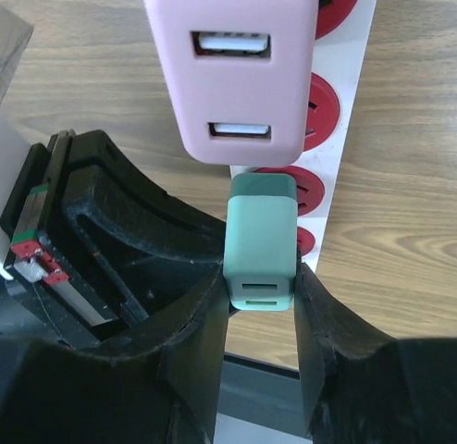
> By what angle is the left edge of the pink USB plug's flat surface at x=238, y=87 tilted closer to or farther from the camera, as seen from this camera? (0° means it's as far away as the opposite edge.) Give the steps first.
Normal (right, down, forward): x=-0.09, y=0.80, z=-0.59
Result: farther by 6 degrees
